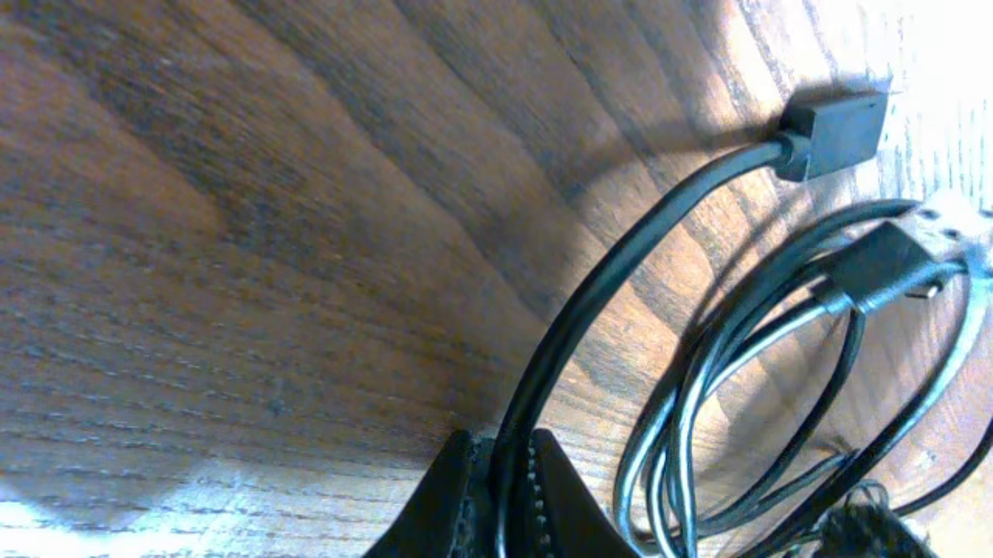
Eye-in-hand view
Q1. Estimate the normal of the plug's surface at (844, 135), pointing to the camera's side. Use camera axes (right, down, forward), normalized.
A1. (0.51, 0.40, -0.76)

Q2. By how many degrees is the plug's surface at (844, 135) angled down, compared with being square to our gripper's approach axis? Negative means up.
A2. 1

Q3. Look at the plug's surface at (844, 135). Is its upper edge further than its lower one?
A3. No

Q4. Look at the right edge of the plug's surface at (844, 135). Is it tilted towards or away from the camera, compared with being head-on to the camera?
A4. Away

